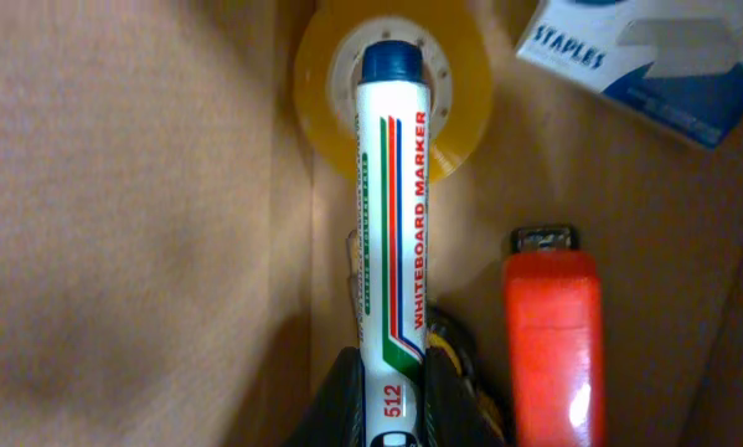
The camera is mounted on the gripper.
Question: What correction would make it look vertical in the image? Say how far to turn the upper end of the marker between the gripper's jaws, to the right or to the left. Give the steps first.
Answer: Ends: upper (395, 41); lower (388, 446)
Result: turn it 1° to the left

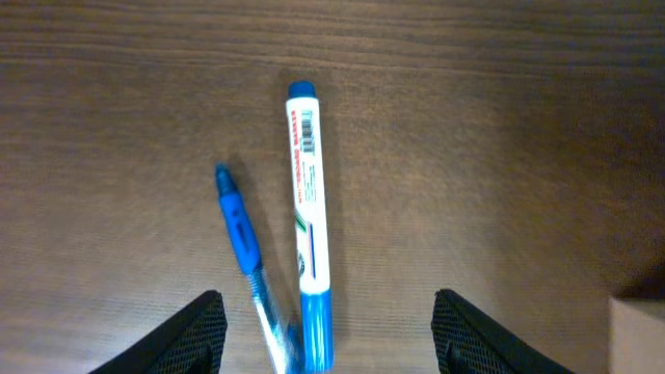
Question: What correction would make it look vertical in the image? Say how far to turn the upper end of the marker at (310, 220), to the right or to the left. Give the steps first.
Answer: Ends: upper (302, 81); lower (319, 370)
Result: turn it 3° to the right

